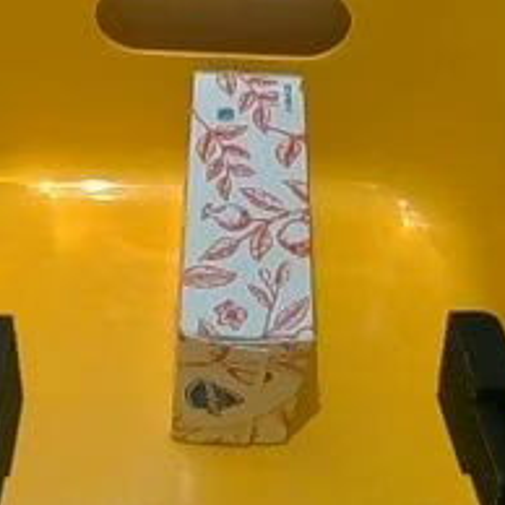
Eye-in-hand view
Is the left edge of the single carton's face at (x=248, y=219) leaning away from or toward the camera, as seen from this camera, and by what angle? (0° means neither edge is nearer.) 4° toward
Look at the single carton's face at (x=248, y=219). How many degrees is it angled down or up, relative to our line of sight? 37° up
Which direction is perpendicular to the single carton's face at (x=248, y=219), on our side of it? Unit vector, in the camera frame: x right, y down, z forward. (0.06, -0.57, -0.82)
